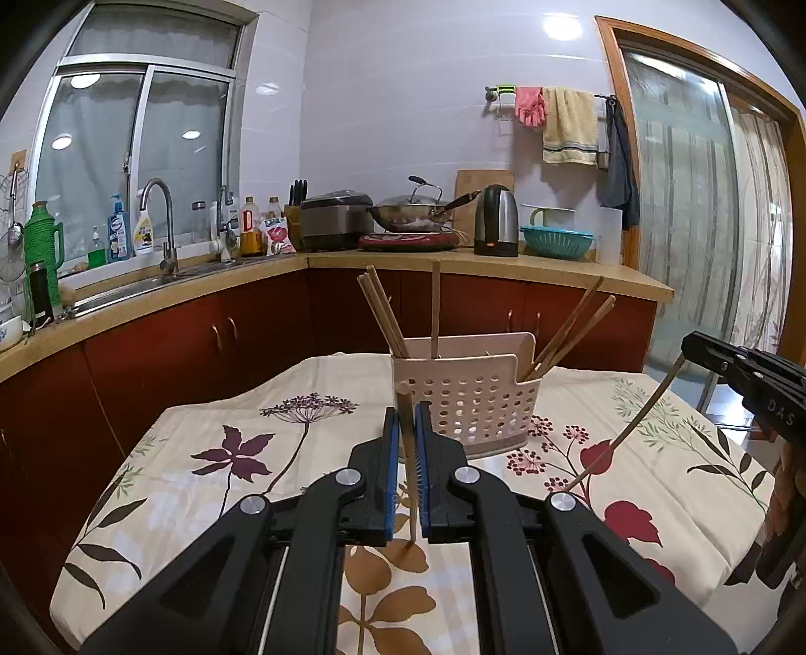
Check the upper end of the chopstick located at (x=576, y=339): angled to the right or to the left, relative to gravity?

To the right.

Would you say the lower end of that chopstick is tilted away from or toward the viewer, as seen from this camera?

Away from the viewer.

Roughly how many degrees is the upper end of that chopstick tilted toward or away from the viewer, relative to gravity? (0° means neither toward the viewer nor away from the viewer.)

Away from the viewer by 5°.

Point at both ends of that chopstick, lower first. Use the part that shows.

(x=534, y=378) and (x=615, y=297)

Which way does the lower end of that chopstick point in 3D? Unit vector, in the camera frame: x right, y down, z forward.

x=-0.51, y=0.69, z=0.51

